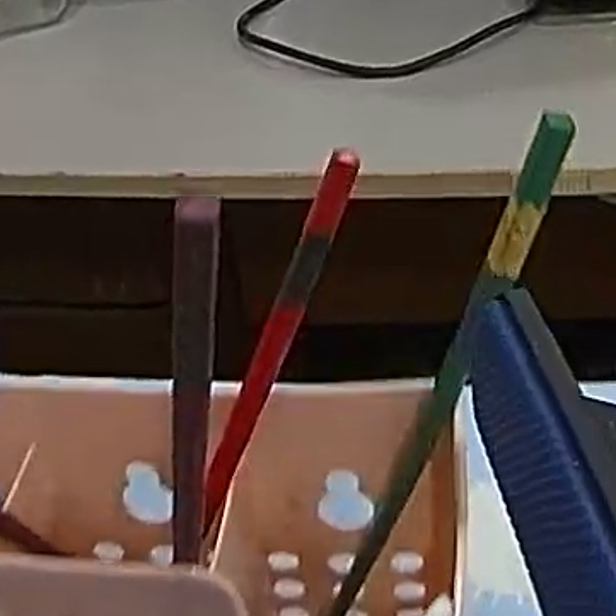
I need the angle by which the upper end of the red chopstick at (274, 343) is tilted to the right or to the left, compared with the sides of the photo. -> 22 degrees to the right.
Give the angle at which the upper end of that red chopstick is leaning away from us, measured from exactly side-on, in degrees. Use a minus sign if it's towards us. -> -25
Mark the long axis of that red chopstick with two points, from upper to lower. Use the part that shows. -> (350, 151) and (195, 532)
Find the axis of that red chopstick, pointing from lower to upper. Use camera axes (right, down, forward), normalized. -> x=0.35, y=-0.86, z=-0.37
